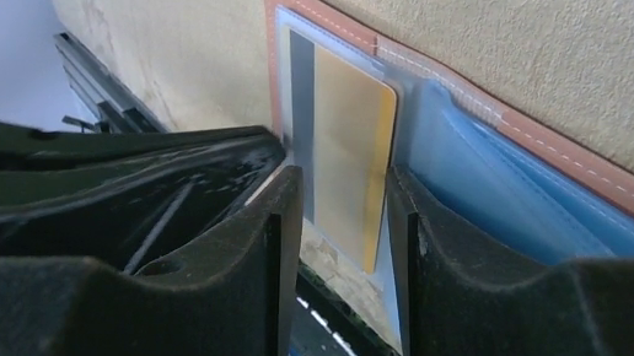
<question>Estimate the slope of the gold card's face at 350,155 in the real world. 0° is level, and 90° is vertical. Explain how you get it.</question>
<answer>Normal (right, down, forward): [-0.77, 0.44, -0.46]
Up: [-0.80, 0.40, -0.45]
Result: 3 deg</answer>
